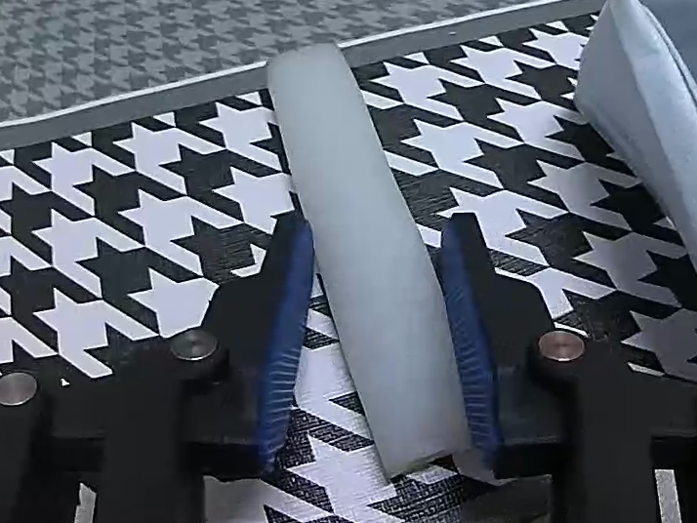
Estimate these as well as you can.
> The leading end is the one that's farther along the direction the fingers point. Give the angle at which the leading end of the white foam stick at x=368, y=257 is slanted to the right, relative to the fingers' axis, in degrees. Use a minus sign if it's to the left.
-18
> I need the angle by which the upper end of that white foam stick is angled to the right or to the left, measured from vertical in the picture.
17 deg left
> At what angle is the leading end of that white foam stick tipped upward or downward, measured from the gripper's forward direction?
31 deg up
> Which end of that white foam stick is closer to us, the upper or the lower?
Lower
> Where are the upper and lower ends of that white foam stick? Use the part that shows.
x=306, y=47 and x=435, y=463
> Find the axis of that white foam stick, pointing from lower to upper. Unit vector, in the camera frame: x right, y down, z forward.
x=-0.24, y=-0.87, z=0.43
